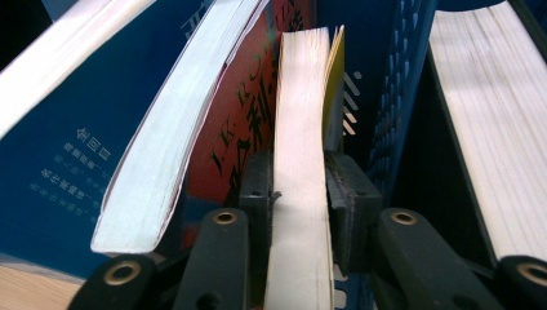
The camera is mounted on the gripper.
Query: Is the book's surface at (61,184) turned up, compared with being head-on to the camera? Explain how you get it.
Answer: Normal (right, down, forward): (0.92, 0.09, -0.38)
Result: no
